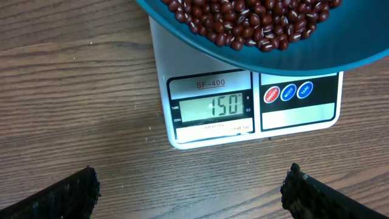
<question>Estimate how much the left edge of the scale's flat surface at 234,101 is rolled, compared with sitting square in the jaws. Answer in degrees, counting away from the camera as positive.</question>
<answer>-4</answer>
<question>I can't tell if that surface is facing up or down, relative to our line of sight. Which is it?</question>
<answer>Down.</answer>
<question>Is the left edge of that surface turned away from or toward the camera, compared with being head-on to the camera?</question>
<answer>Toward.</answer>
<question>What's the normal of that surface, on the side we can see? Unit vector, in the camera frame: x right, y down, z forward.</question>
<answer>(0.07, 0.24, -0.97)</answer>
